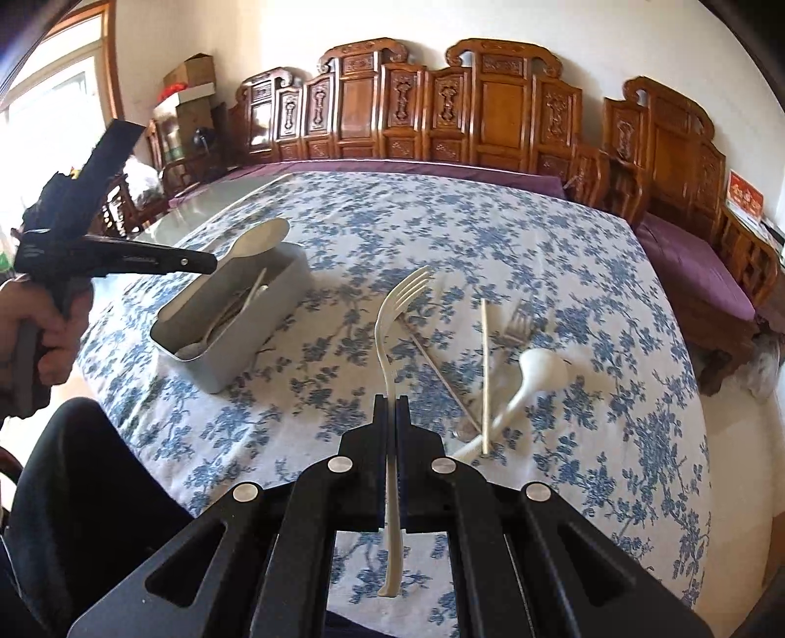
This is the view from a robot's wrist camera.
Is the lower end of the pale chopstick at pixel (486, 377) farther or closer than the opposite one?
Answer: closer
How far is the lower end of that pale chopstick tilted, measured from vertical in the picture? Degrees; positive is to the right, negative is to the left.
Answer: 0
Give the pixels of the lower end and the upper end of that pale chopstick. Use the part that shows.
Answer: (484, 455) and (483, 298)
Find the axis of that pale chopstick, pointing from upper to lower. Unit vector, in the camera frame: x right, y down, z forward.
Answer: (-0.20, 0.64, -0.74)
